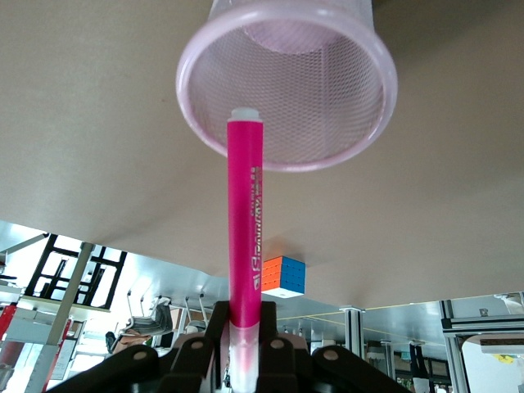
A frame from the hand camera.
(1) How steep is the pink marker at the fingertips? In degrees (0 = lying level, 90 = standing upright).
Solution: 48°
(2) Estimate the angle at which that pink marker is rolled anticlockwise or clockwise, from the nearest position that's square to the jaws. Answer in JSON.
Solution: {"direction": "clockwise", "degrees": 2}
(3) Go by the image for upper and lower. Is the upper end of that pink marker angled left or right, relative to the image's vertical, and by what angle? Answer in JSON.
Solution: {"direction": "none", "degrees": 0}
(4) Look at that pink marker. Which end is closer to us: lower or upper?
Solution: the upper end
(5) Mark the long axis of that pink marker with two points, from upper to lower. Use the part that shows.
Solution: (245, 108) and (245, 392)
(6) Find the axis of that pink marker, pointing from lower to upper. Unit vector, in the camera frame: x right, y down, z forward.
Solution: x=0.01, y=-0.98, z=-0.22
